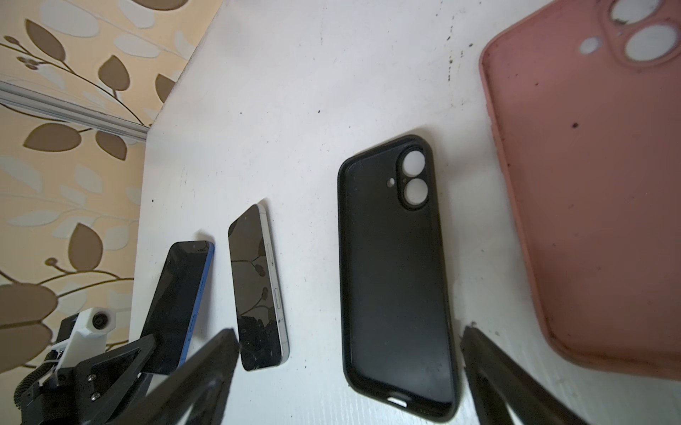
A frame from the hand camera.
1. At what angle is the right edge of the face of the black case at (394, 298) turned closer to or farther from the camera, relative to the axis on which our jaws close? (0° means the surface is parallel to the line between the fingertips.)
closer by 39°
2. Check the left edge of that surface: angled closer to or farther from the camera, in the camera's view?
farther
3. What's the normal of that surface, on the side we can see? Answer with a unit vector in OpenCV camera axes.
x=-0.65, y=-0.12, z=-0.75
